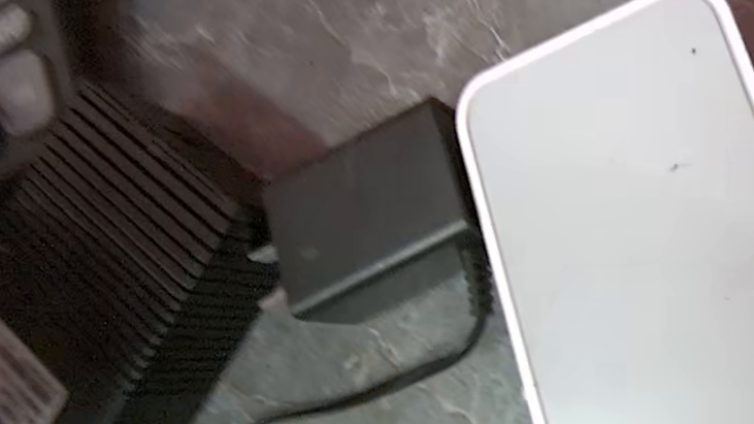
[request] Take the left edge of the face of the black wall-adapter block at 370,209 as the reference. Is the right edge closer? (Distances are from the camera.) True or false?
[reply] true
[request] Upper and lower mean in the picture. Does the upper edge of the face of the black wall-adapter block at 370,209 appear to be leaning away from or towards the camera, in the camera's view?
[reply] away
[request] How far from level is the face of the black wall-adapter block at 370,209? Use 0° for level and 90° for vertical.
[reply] 1°
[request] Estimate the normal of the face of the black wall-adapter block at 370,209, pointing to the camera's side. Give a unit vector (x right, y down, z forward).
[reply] [-0.58, -0.21, -0.79]
